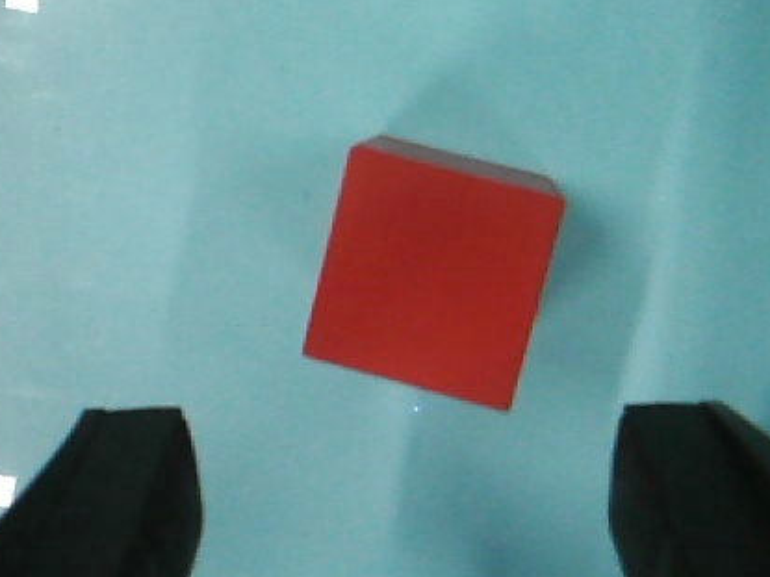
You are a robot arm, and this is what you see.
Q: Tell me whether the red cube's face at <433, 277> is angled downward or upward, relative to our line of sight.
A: Downward.
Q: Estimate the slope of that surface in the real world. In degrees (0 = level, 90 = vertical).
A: 1°.
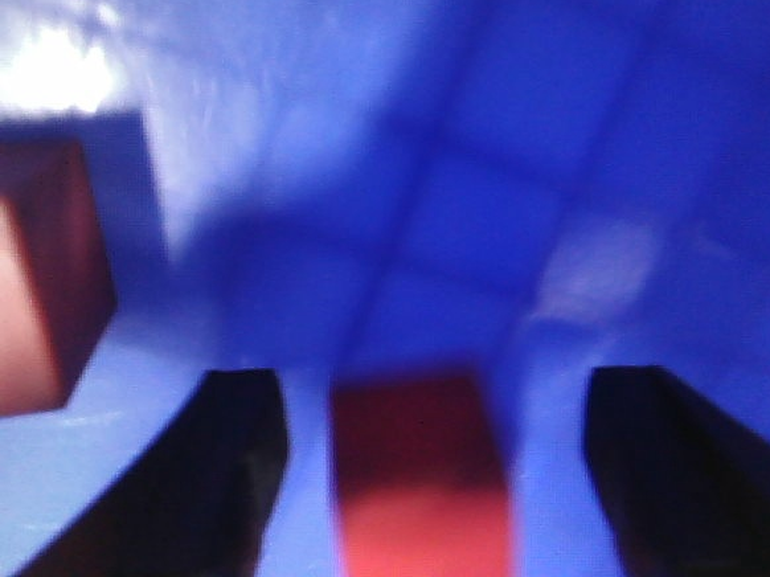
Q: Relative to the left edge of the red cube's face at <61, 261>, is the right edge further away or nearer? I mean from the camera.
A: Further away.
